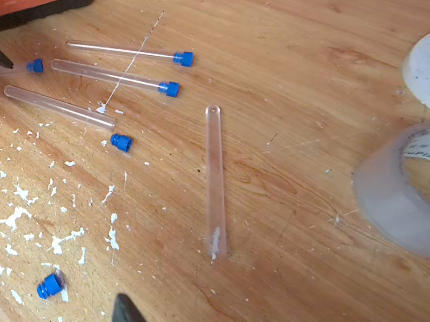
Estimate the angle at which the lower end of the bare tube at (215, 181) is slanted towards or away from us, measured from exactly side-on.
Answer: 26° towards us
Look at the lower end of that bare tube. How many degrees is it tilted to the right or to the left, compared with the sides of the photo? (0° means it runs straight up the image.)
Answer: 2° to the right
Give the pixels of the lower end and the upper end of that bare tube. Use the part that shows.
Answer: (217, 261) and (213, 106)
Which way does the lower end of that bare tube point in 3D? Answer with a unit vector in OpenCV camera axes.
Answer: (0.01, 0.88, -0.47)
